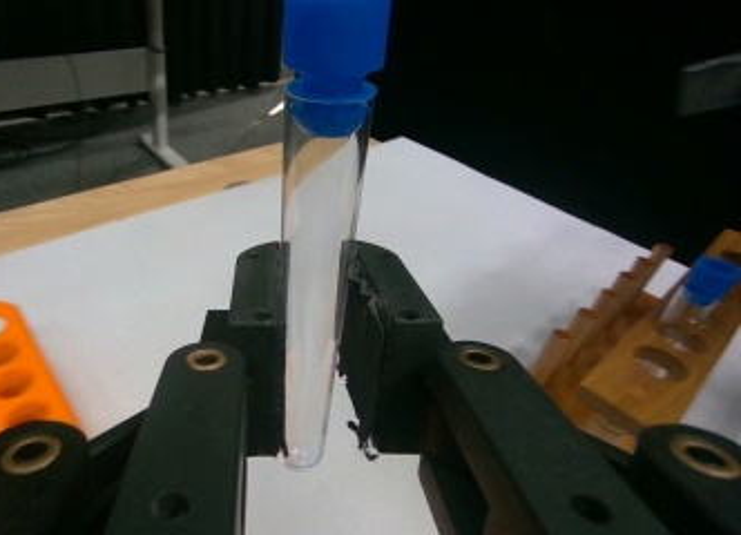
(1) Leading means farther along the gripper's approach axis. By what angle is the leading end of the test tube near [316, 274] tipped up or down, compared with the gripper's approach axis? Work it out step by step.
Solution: Ends: lower [302, 470]; upper [331, 80]
Axis, upper to lower (right, down, forward): (-0.12, 0.83, 0.54)
Fingers: (-0.20, -0.30, 0.93)
Result: down by 74°
